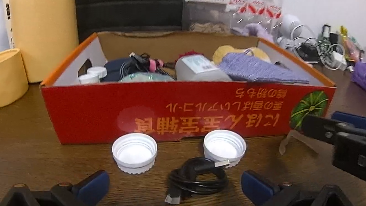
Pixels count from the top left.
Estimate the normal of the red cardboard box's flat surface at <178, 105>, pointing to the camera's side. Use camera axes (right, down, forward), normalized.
x=0.15, y=0.54, z=-0.83
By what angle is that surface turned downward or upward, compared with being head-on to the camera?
34° downward
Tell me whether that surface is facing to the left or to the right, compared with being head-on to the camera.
to the right
